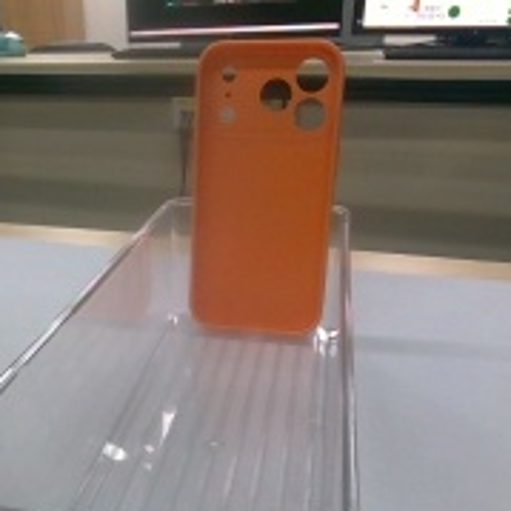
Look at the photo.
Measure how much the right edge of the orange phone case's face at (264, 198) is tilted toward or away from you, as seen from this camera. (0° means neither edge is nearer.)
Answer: 4° toward
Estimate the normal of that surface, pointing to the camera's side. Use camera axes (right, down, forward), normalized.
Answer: [-0.08, 0.11, -0.99]
